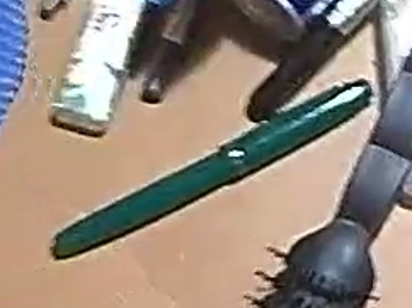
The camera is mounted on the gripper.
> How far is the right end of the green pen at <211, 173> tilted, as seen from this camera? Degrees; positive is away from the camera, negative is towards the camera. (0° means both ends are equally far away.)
-1
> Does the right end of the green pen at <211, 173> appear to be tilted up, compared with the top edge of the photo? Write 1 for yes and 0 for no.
1
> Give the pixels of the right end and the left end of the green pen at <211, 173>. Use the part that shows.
<369, 87> and <50, 253>
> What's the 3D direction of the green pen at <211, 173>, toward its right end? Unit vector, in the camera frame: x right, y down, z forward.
[0.88, -0.48, -0.01]
